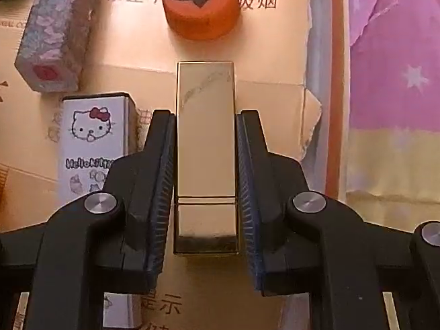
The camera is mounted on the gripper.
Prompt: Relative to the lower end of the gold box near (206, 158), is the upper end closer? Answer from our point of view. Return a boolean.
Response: False

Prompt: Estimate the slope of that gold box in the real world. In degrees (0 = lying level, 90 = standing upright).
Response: 1 degree.

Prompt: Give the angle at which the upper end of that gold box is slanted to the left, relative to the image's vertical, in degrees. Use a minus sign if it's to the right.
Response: 0

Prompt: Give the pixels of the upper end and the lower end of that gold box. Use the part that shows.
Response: (206, 62) and (205, 254)

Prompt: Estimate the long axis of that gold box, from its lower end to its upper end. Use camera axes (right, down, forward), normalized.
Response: (-0.01, -0.95, 0.30)

